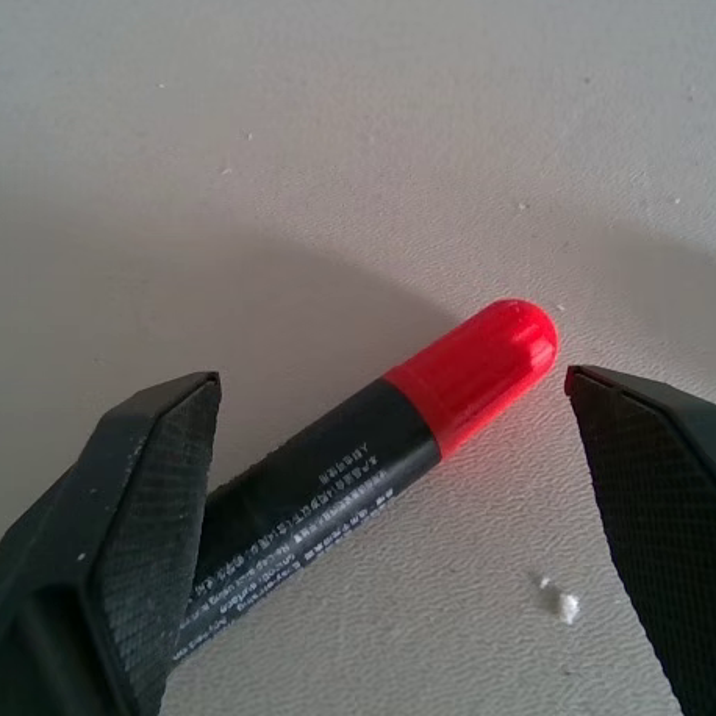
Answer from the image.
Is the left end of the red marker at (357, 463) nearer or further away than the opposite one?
nearer

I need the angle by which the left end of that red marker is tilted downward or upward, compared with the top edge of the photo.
down by 37 degrees

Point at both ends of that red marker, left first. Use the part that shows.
(149, 618) and (549, 318)

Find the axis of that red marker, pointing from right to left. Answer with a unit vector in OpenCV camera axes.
x=-0.79, y=0.54, z=-0.29

